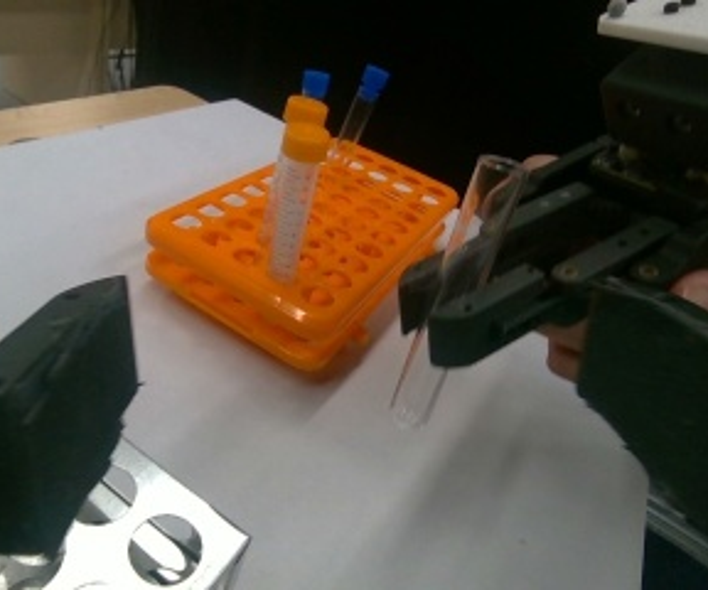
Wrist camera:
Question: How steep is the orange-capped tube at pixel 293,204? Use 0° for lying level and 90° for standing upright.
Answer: 85 degrees.

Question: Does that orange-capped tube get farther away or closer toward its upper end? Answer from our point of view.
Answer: Closer.

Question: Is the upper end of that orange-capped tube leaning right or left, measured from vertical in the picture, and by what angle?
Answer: 10 degrees right.

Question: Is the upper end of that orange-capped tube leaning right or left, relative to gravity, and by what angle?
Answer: 4 degrees left.

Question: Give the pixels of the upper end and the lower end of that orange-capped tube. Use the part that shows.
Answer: 308,123 and 279,281

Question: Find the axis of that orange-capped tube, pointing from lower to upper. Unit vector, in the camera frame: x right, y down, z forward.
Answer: (0.23, -0.75, -0.62)

